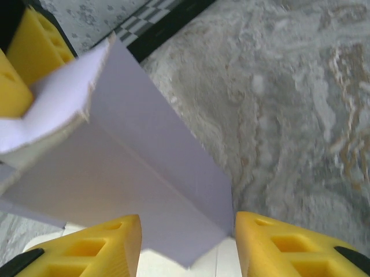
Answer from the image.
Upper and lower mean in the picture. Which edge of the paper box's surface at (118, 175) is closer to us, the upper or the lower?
Upper
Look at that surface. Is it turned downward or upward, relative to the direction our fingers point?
Down
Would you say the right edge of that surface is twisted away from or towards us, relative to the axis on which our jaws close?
Away
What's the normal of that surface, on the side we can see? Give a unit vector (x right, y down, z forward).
x=0.28, y=0.64, z=-0.71
